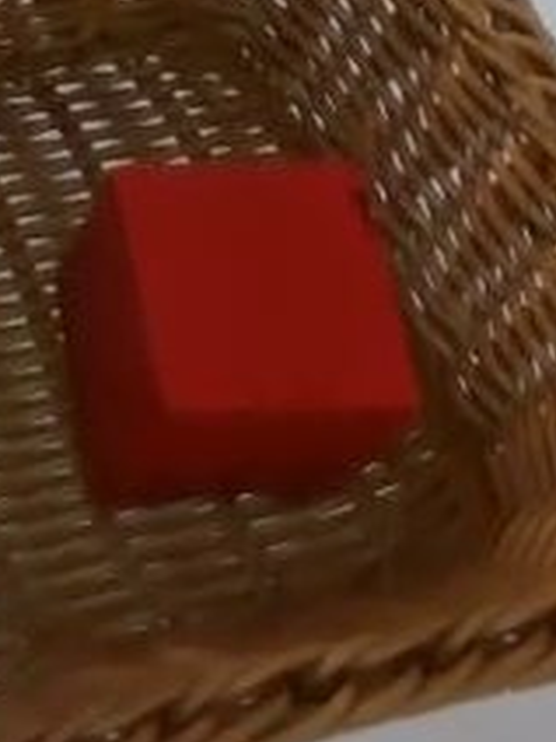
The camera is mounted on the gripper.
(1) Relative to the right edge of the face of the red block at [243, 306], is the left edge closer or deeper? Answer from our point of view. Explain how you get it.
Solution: Normal (right, down, forward): x=0.31, y=-0.41, z=-0.86
Result: closer
